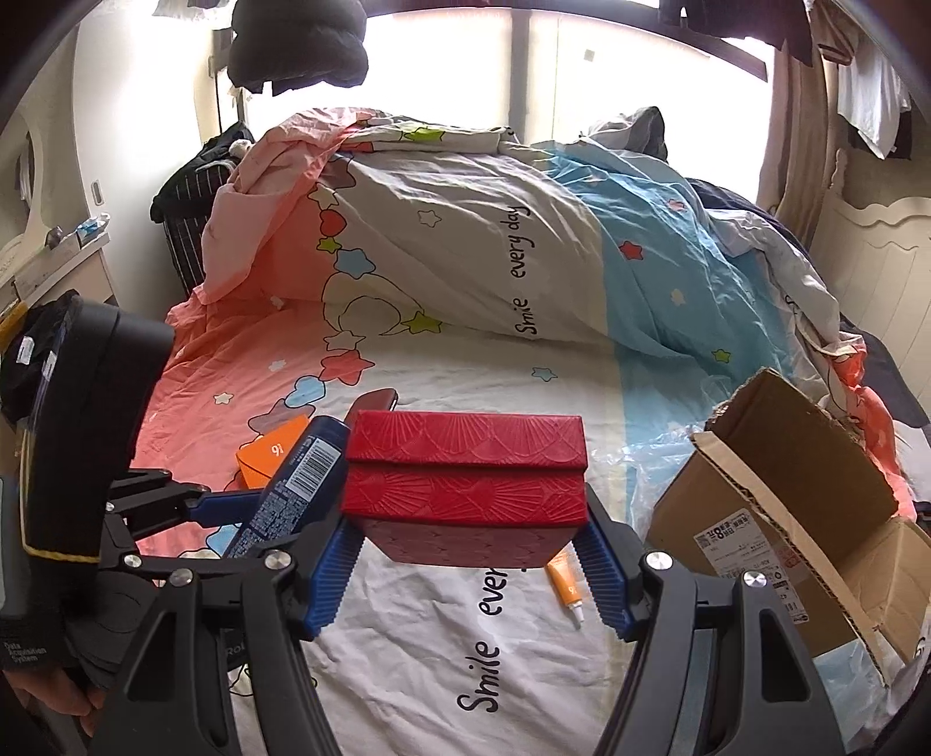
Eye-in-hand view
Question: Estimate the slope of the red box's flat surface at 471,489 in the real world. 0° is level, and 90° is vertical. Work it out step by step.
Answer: Normal (right, down, forward): x=-0.04, y=-0.51, z=-0.86
Up: x=0.02, y=-0.74, z=-0.67
Result: 18 deg.

